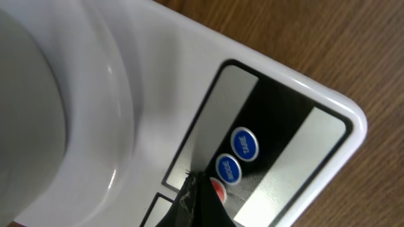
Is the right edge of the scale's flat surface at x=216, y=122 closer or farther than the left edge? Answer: Closer
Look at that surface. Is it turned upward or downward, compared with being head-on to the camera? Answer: Down
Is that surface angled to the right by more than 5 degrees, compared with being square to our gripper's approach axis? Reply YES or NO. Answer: NO
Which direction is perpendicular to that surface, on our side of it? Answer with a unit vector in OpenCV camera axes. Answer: [-0.23, 0.23, -0.95]
